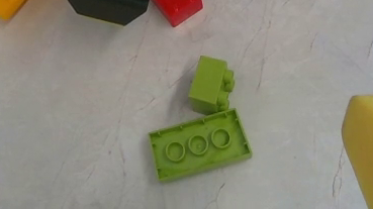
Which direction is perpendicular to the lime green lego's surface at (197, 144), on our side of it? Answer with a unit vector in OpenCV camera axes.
x=-0.13, y=-0.31, z=-0.94

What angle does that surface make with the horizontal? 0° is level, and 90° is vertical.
1 deg

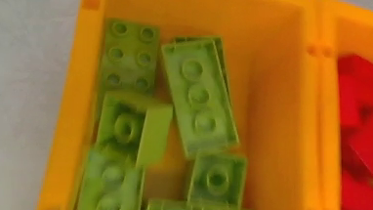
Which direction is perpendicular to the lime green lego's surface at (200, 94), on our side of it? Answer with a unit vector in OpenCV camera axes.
x=0.15, y=-0.23, z=-0.96

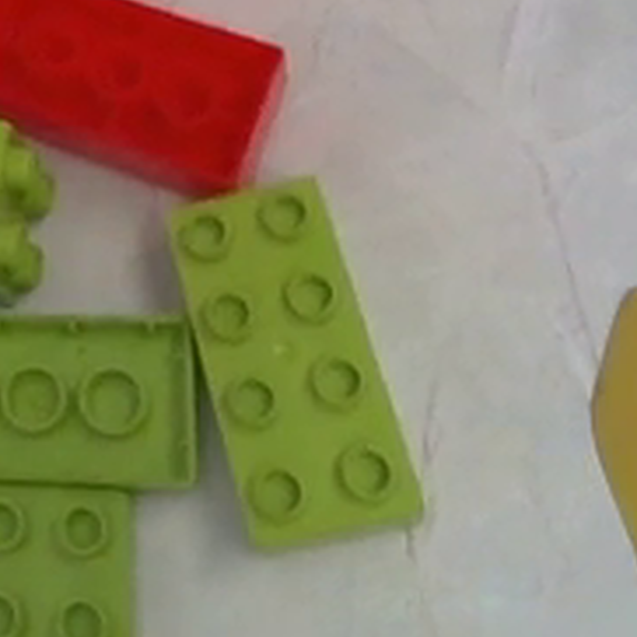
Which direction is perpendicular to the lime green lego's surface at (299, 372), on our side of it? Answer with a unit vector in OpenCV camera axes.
x=0.00, y=-0.21, z=-0.98

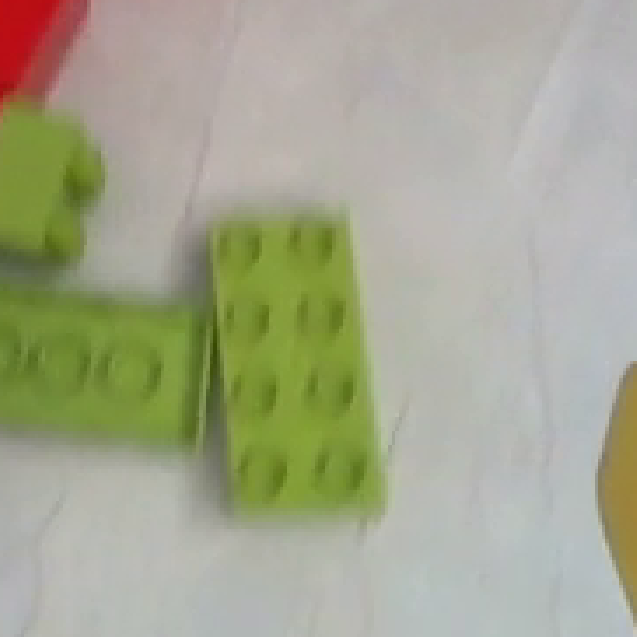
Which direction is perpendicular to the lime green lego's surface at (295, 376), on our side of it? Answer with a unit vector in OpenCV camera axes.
x=0.10, y=-0.19, z=-0.98

